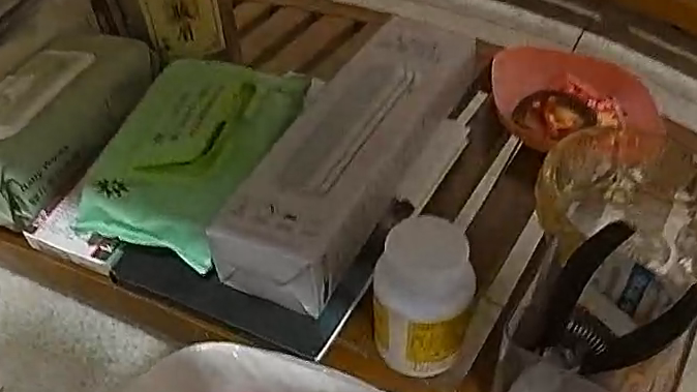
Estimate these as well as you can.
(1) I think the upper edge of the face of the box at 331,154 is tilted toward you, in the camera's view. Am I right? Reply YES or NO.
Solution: NO
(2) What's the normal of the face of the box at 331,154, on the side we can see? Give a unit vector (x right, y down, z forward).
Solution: [0.01, -0.68, -0.73]
